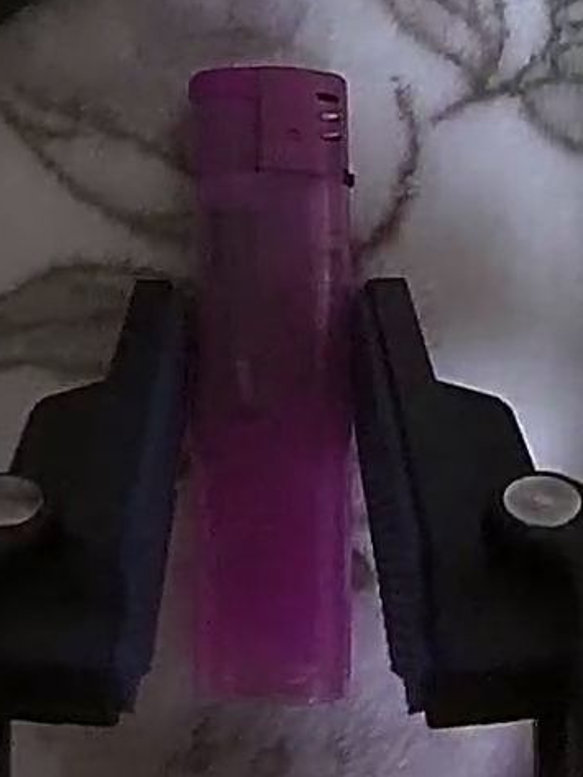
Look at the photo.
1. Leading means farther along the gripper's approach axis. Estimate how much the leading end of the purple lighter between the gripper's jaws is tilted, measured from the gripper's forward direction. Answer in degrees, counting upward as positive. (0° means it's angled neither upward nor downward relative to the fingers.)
60
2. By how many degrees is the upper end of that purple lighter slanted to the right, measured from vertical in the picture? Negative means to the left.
0
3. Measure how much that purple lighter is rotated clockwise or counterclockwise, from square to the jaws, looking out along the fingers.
0 degrees
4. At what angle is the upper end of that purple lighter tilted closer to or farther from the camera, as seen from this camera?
5 degrees closer to the camera
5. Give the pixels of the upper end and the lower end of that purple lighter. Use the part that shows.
(268, 66) and (270, 705)
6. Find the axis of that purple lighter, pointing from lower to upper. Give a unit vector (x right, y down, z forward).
(-0.01, -1.00, -0.07)
